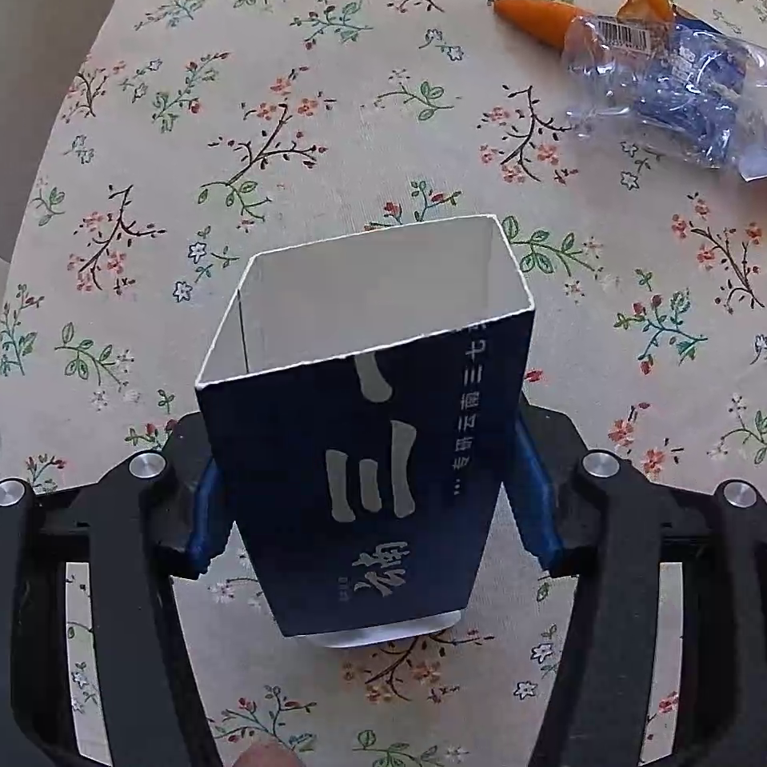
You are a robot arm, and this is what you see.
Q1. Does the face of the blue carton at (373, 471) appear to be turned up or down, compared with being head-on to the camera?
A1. Down.

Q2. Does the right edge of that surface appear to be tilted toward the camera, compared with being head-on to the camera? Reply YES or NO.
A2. NO

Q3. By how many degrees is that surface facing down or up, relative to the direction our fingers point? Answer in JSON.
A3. {"direction": "down", "degrees": 5}

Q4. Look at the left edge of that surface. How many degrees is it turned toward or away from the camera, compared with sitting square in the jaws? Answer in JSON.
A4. {"direction": "toward", "degrees": 10}

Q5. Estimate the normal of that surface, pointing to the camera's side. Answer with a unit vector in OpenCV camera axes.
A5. x=0.19, y=0.58, z=-0.79

